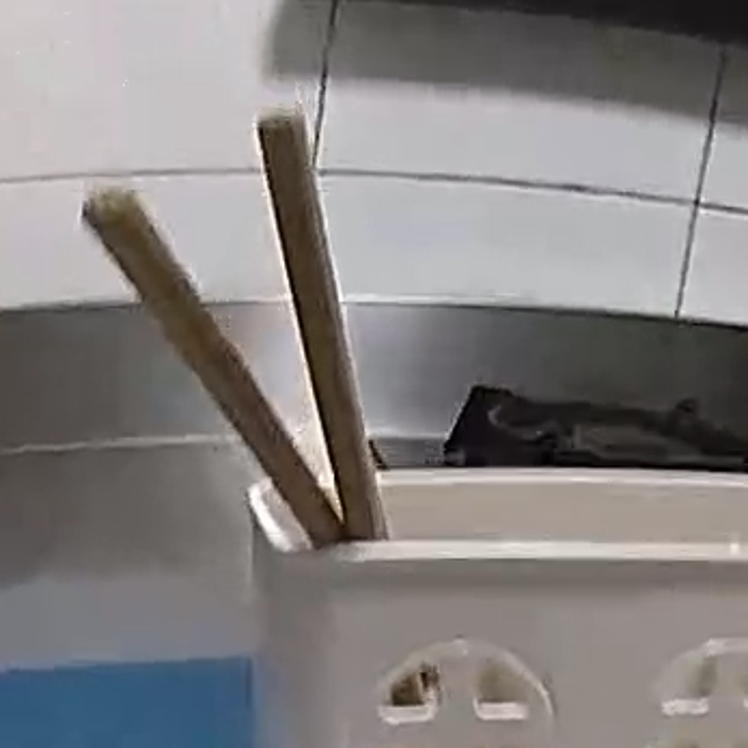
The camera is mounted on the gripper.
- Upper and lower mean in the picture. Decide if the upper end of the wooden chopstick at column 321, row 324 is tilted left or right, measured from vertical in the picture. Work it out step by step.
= Ends: upper column 278, row 111; lower column 370, row 540
Result: left
